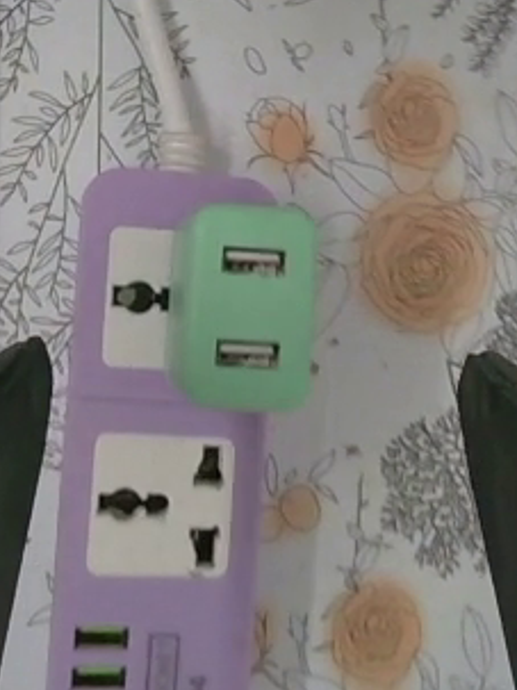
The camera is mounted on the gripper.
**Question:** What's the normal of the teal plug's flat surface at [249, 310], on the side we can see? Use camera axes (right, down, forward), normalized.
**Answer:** (0.17, 0.05, -0.98)

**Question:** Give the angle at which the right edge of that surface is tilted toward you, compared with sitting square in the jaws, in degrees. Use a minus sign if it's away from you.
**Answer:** -10

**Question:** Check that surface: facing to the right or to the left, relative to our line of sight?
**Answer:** right

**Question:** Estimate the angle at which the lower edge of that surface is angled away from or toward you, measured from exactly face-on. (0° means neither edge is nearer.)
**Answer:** away by 1°

